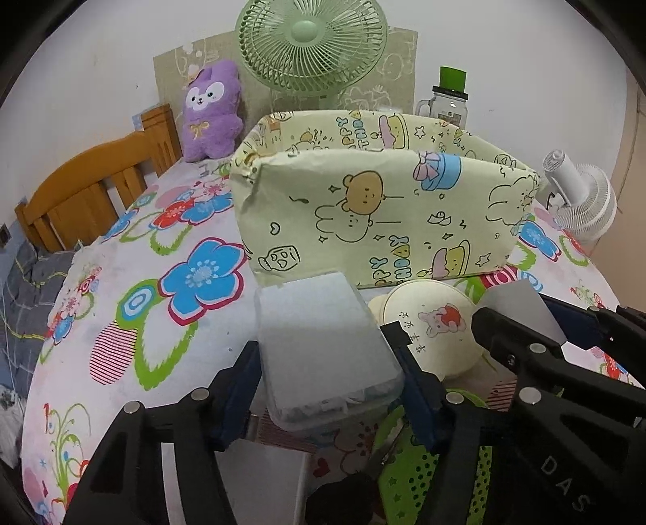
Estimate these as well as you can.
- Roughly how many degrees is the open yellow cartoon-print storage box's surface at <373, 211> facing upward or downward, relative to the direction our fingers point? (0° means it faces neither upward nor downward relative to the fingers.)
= 35 deg down.
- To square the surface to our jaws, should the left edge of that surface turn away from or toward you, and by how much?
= Turn it 6 deg away from me.
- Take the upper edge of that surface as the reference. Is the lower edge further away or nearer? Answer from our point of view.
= Further away.
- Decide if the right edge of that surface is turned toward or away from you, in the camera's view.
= Away.
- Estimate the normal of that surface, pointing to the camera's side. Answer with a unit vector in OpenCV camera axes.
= x=0.11, y=0.71, z=-0.70
